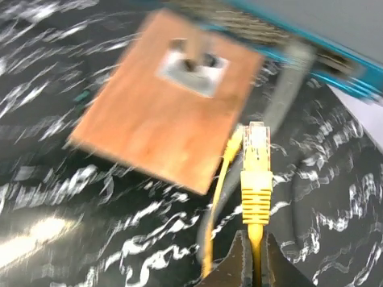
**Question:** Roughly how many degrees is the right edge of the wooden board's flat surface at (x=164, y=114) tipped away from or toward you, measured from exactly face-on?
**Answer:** 4° away

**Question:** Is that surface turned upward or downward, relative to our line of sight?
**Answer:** Up

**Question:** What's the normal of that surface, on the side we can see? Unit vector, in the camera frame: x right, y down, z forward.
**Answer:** [0.13, -0.46, -0.88]

